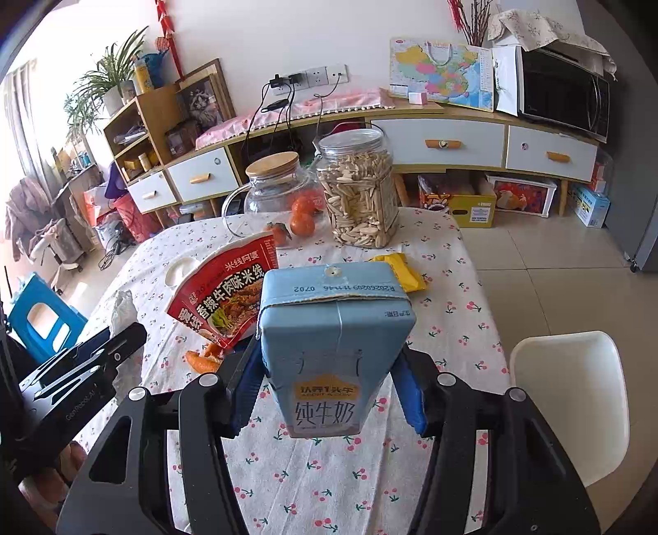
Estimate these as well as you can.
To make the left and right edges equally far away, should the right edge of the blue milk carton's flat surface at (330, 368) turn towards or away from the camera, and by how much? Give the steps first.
Normal (right, down, forward): [0.06, 0.52, -0.85]
Result: turn it towards the camera by 6°
